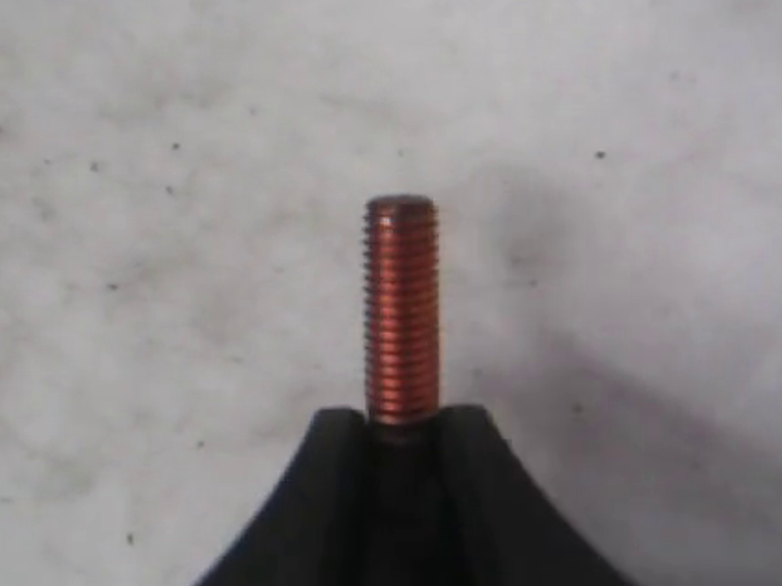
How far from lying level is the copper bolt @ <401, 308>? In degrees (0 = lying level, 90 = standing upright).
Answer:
8 degrees
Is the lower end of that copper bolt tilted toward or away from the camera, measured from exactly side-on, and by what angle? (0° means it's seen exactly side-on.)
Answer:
Away by 12 degrees
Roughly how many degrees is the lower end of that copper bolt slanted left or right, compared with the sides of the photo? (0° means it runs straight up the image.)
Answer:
Right by 1 degree
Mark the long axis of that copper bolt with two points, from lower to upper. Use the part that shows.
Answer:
<403, 425> and <399, 195>
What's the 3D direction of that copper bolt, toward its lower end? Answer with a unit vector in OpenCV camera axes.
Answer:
[0.02, 0.98, 0.18]
